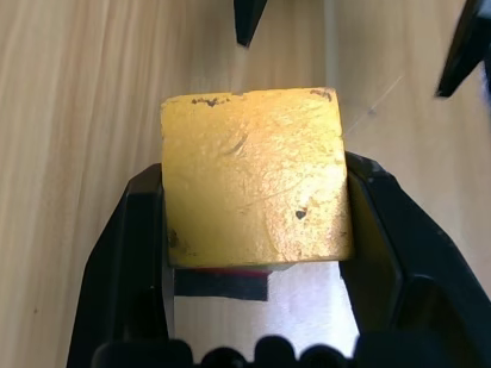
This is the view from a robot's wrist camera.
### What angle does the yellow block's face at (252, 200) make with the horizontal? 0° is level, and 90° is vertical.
17 degrees

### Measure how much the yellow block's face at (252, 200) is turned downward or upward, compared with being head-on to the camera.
4 degrees down

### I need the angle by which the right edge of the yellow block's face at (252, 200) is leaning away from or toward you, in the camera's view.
2 degrees away

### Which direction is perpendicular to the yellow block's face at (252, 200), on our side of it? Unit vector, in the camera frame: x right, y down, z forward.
x=0.03, y=0.04, z=-1.00

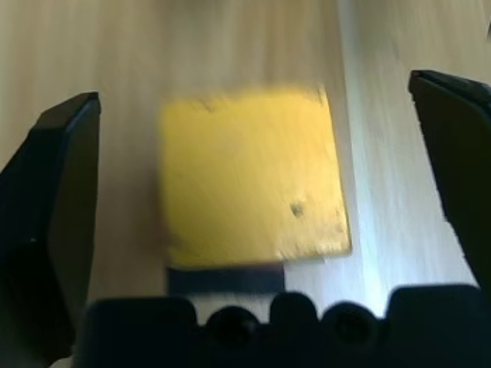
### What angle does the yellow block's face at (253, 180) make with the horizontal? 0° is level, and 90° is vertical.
1 degree

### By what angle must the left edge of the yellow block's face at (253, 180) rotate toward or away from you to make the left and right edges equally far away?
turn it 3 degrees away from me

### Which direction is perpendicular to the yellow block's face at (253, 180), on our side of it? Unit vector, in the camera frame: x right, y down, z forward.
x=0.03, y=-0.15, z=-0.99

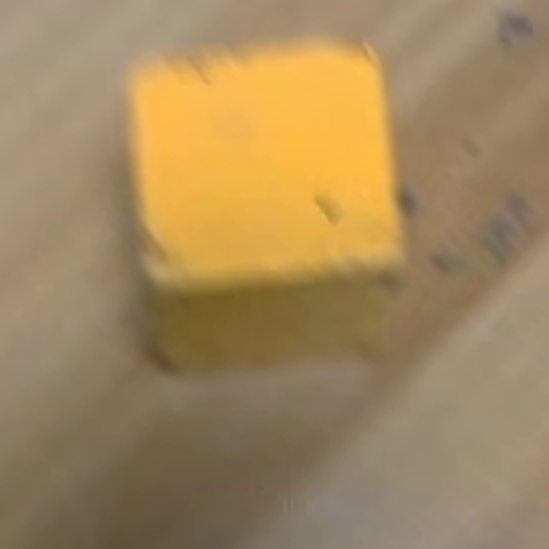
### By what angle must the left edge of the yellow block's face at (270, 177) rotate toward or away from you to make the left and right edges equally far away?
turn it 2 degrees away from me

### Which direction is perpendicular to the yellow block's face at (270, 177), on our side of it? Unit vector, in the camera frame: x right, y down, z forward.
x=0.04, y=-0.44, z=-0.90

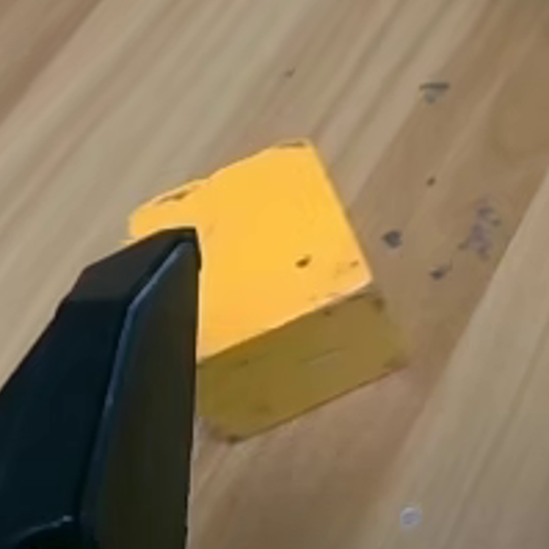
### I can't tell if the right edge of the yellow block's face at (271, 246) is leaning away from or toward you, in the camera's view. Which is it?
toward

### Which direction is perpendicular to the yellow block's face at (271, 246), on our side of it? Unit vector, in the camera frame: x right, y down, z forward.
x=-0.22, y=-0.48, z=-0.85

